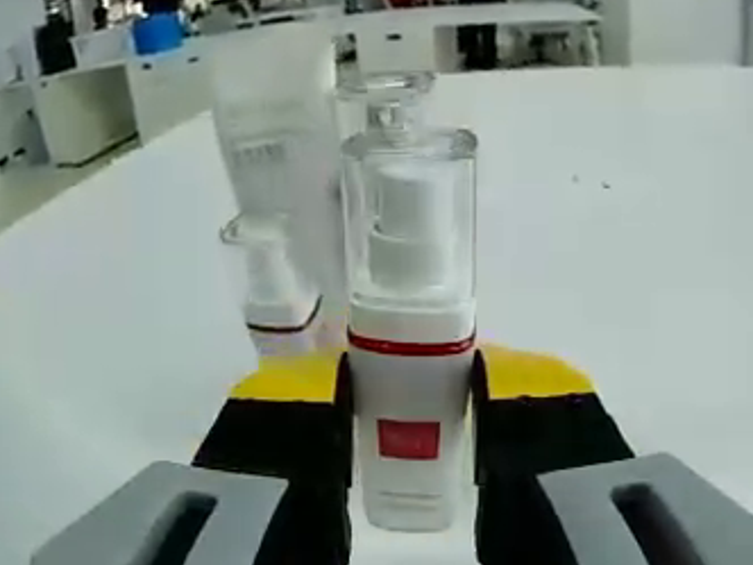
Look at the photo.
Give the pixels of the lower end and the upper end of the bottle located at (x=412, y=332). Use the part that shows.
(x=411, y=530) and (x=413, y=130)
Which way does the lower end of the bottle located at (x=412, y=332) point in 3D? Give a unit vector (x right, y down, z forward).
[0.02, 0.89, 0.45]
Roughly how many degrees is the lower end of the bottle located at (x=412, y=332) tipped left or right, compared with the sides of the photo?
0 degrees
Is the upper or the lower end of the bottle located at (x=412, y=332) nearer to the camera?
The upper end
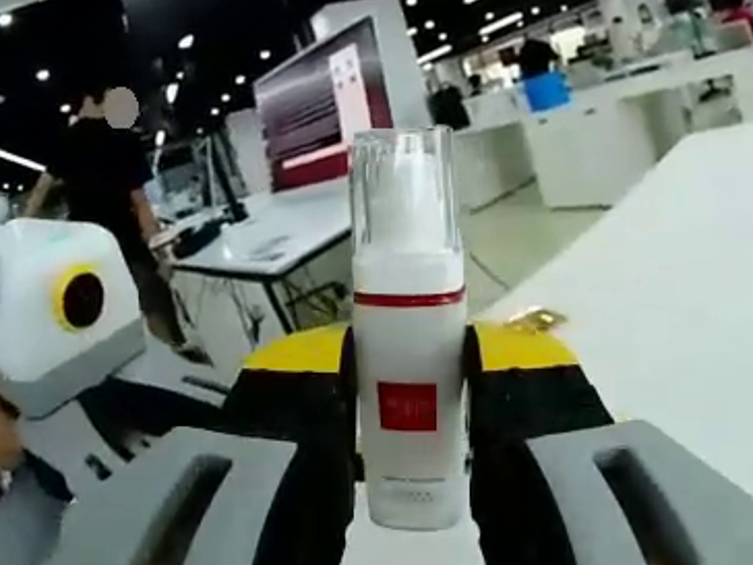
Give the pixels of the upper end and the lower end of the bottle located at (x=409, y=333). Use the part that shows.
(x=402, y=131) and (x=417, y=530)
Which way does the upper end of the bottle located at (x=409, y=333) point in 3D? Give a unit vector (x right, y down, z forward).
[-0.04, -0.96, -0.27]
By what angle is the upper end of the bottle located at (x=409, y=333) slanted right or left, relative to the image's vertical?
Left by 2 degrees
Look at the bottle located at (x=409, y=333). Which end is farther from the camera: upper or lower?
The lower end
